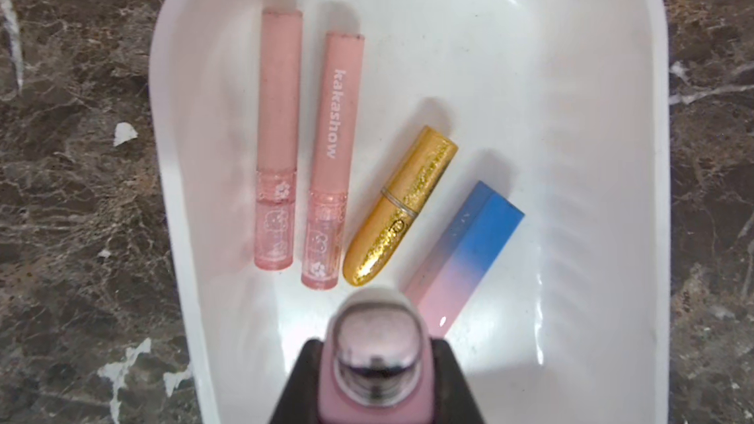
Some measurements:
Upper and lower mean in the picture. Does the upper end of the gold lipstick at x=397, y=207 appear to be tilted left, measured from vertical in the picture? No.
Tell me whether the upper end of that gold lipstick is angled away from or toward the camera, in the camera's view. Toward.
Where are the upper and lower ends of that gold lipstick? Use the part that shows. x=440, y=133 and x=353, y=285
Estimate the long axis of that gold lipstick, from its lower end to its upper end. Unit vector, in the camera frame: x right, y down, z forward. (0.52, -0.83, -0.20)
